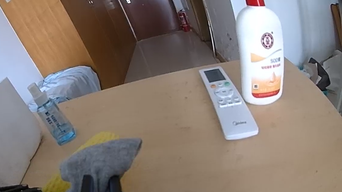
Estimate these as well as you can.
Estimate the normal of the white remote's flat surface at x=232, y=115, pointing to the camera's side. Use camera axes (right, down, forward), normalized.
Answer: (-0.22, -0.81, -0.54)
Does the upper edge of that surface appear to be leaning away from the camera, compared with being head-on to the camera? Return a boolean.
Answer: True
